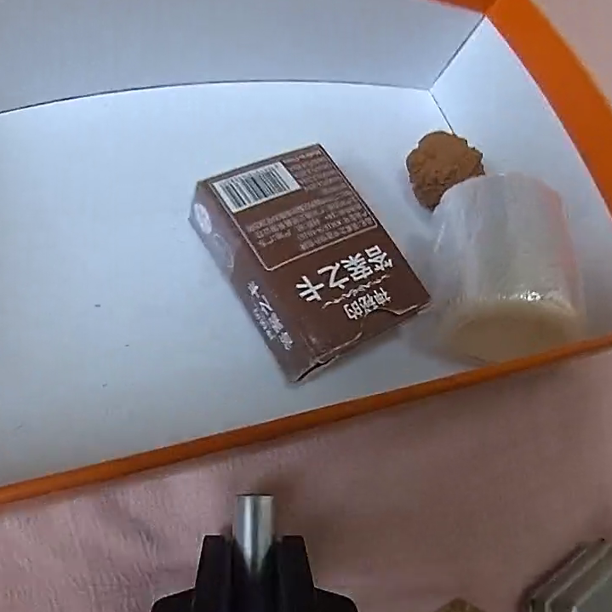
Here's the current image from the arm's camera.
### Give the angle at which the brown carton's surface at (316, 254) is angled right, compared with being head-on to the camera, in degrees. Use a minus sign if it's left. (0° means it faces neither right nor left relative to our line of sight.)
20

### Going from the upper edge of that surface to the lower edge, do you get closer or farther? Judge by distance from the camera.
Closer

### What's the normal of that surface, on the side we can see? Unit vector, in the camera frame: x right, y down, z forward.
x=0.28, y=-0.39, z=-0.88

